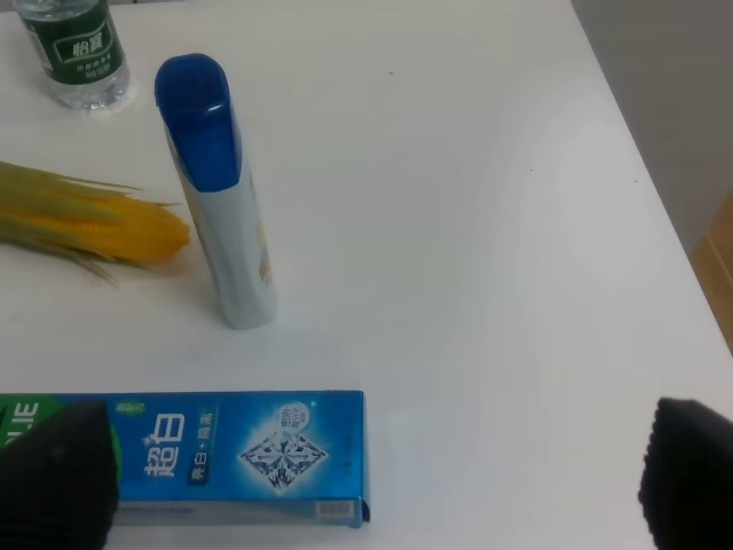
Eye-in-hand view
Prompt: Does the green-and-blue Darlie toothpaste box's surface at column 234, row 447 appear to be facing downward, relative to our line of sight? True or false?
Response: False

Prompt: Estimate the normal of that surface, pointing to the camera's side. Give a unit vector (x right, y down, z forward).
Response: x=0.03, y=-0.59, z=-0.81

